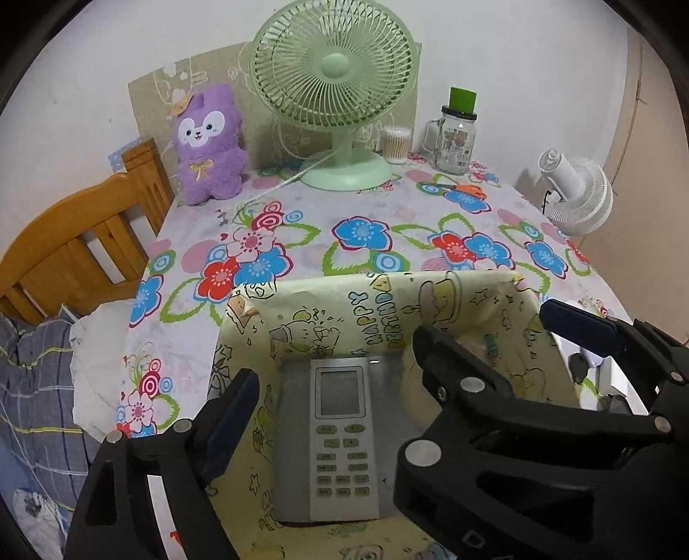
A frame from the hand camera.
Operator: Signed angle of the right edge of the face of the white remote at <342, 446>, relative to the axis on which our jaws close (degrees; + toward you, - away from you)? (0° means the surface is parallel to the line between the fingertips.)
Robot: 1
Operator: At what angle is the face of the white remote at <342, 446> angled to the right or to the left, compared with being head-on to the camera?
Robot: 1° to the left.
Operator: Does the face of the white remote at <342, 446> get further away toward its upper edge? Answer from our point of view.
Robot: Yes.
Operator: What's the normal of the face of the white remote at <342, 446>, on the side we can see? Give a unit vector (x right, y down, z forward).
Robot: (-0.01, -0.70, -0.72)
